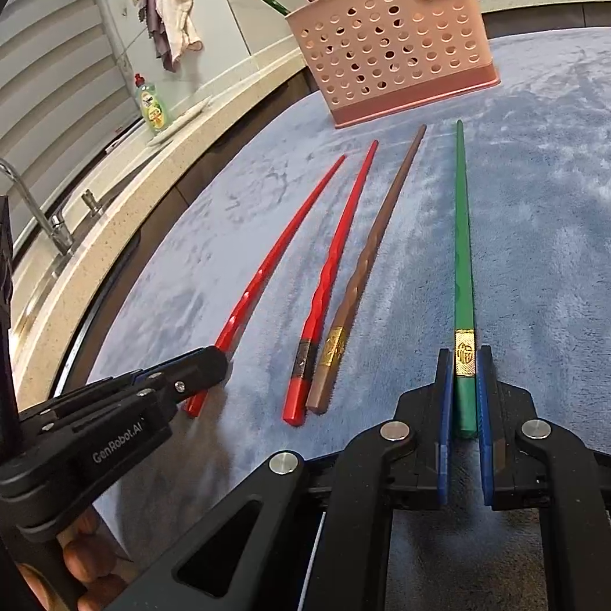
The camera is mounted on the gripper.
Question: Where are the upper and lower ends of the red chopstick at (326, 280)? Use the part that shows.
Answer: (376, 139) and (291, 425)

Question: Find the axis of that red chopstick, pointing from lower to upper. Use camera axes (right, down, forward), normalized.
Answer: x=0.26, y=-0.78, z=0.56

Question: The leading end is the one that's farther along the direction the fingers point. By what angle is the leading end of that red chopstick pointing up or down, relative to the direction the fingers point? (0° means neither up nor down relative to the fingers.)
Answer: 32° up.

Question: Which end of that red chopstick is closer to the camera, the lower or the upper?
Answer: Lower.

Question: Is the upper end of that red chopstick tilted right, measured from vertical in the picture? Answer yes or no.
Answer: Yes.

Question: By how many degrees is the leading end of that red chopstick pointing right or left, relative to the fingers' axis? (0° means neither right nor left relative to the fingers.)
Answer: 2° left.

